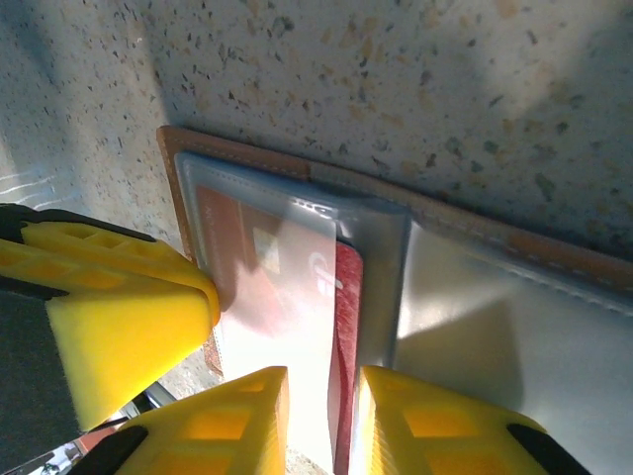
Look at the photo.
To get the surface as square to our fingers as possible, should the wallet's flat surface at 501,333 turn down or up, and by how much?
turn it up by 1°

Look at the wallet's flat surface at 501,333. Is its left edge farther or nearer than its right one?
farther

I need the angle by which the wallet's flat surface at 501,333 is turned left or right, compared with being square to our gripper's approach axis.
left by 40°

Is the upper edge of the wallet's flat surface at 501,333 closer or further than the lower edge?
closer

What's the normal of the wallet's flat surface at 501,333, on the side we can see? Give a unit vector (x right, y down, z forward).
(-0.65, 0.35, -0.68)

